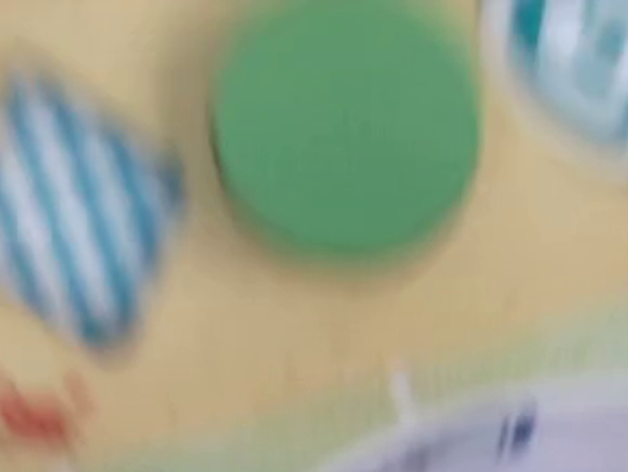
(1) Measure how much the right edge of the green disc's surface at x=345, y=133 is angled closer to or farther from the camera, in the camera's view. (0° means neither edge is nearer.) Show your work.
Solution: Normal (right, down, forward): [0.00, -0.04, -1.00]
Result: farther by 2 degrees
